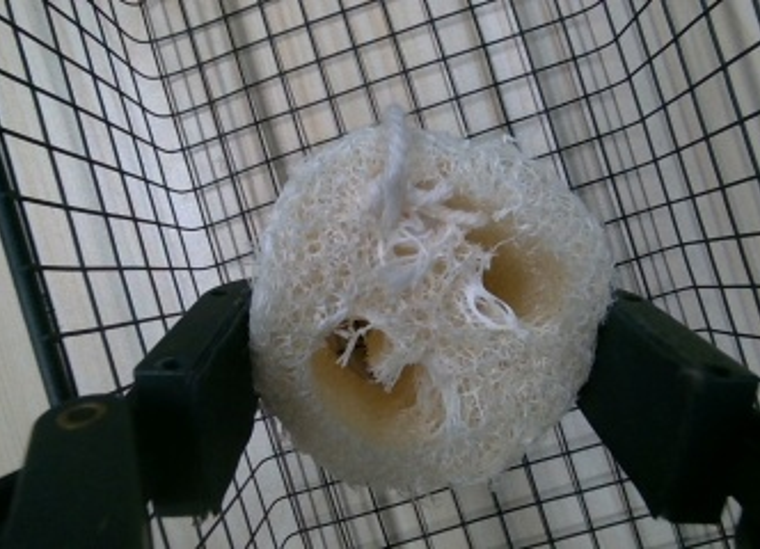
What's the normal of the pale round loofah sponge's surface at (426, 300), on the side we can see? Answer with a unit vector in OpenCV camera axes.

x=0.11, y=0.16, z=-0.98

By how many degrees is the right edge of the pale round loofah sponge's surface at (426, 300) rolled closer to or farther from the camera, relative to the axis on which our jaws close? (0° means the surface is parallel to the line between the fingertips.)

4 deg farther

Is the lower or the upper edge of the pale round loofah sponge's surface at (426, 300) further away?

lower

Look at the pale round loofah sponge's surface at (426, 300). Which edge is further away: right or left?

right

